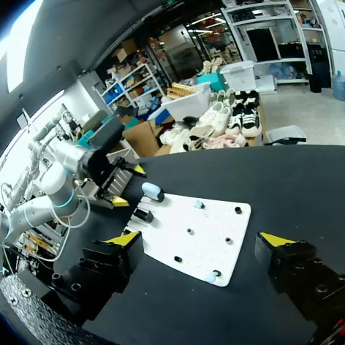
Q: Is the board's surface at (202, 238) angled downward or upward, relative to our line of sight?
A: Up
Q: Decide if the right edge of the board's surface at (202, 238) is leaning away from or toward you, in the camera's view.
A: Toward
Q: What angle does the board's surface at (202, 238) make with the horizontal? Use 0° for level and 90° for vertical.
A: 0°
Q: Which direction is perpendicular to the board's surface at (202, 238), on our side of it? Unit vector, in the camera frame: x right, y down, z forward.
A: (-0.50, -0.65, -0.57)
